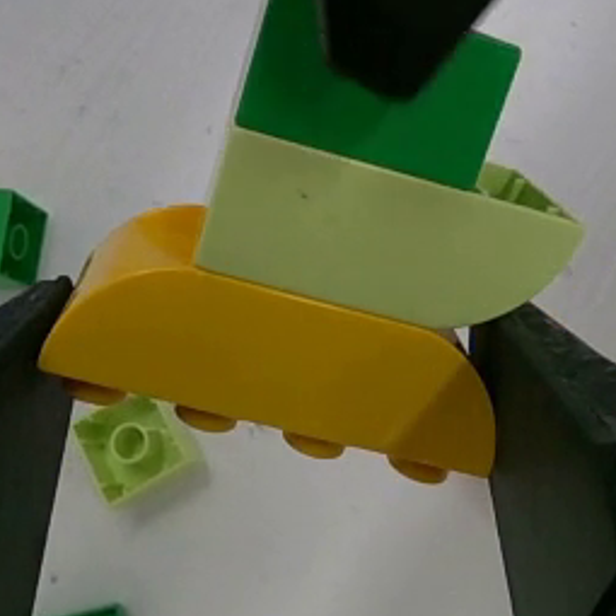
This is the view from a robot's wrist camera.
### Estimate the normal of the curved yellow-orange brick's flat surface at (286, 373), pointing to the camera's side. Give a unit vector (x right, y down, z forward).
x=0.04, y=0.41, z=-0.91

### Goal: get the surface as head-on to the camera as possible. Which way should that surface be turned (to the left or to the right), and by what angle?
turn it left by 1 degree

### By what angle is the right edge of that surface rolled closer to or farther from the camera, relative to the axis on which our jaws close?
farther by 2 degrees

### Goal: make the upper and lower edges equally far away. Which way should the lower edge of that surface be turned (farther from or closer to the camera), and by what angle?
turn it closer to the camera by 28 degrees

